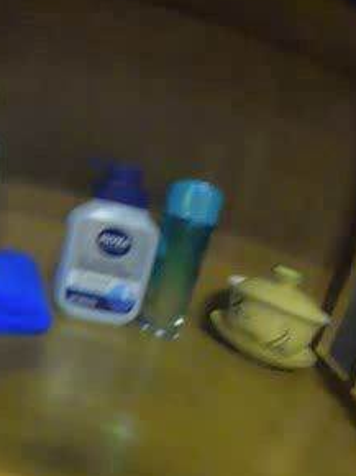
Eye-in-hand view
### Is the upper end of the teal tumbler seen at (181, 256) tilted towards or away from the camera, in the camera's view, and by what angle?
Towards by 11°.

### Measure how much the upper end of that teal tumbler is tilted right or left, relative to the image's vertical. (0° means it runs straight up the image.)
Right by 15°.

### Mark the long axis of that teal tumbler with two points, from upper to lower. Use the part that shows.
(199, 178) and (157, 336)

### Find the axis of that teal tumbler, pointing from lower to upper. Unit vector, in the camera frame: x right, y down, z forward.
(0.26, -0.95, -0.15)

